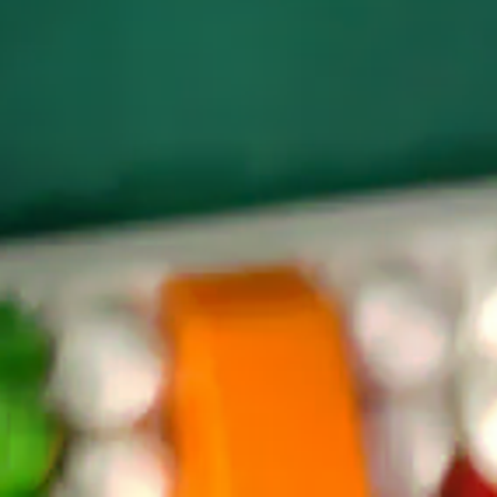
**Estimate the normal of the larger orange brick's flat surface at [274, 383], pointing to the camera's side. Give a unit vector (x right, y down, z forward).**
x=0.33, y=0.33, z=-0.89

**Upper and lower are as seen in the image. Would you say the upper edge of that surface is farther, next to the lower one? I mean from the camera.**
No.

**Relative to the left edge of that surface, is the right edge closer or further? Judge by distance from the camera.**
Further.

